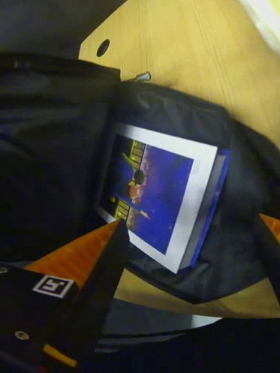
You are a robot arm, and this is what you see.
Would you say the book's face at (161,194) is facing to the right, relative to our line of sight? No.
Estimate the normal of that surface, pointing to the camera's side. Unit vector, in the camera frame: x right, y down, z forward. x=-0.75, y=0.06, z=-0.66
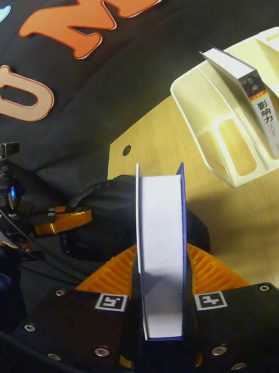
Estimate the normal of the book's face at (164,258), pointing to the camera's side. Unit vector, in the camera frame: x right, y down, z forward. x=-0.11, y=-0.29, z=-0.95
